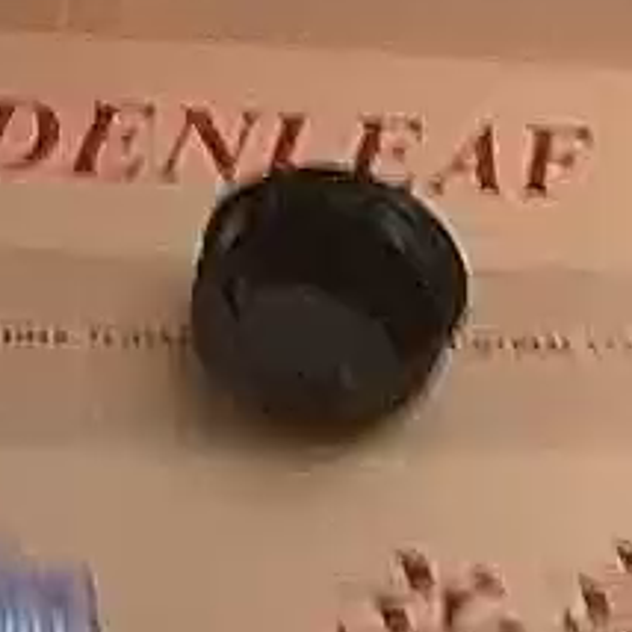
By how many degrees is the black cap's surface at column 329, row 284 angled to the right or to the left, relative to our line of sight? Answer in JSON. {"direction": "right", "degrees": 11}
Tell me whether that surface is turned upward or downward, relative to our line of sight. Up
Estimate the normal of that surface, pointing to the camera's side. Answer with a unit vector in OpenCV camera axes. x=0.18, y=-0.34, z=-0.92
